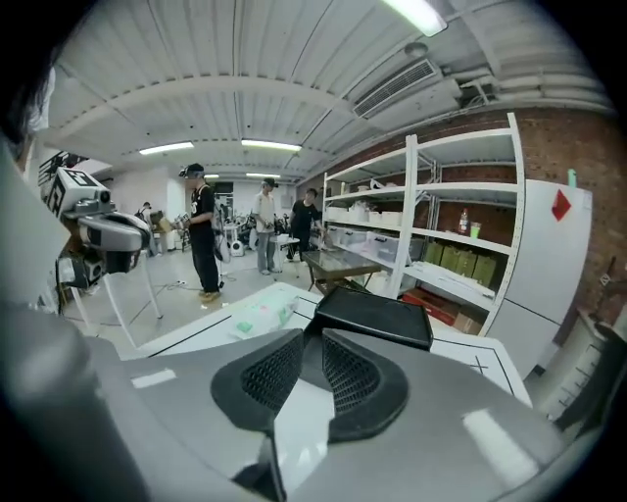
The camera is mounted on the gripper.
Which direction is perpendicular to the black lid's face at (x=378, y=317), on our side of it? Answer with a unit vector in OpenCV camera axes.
(0.04, -0.96, -0.28)

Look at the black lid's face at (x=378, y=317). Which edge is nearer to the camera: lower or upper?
The lower edge

